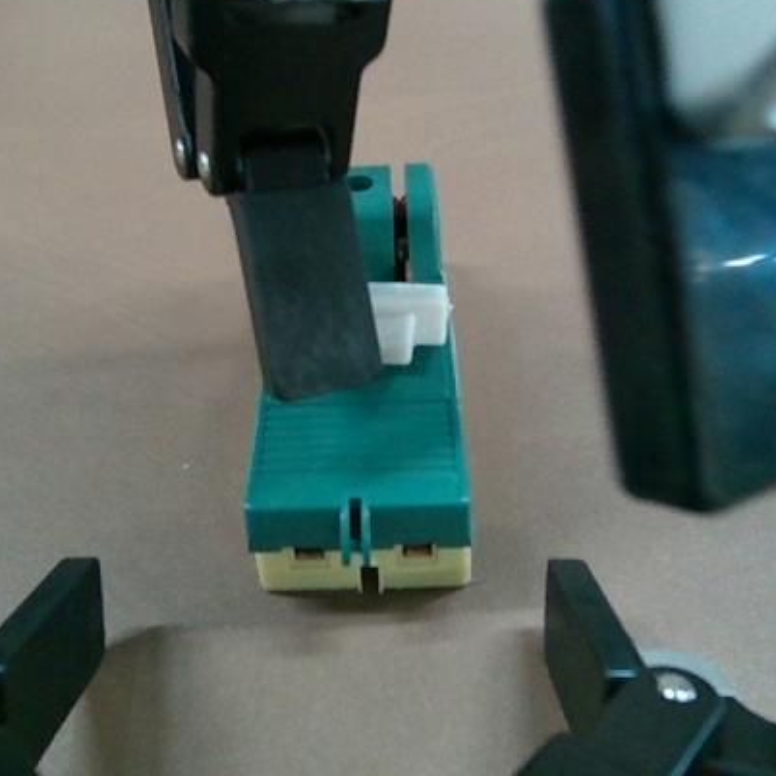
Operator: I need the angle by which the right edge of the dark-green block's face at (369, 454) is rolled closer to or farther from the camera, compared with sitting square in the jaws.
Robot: closer by 2°
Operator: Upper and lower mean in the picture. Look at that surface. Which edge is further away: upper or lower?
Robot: upper
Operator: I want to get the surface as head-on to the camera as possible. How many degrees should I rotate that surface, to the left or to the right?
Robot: turn it right by 4°
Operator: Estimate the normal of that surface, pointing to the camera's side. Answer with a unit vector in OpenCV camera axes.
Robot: (-0.04, -0.69, -0.73)
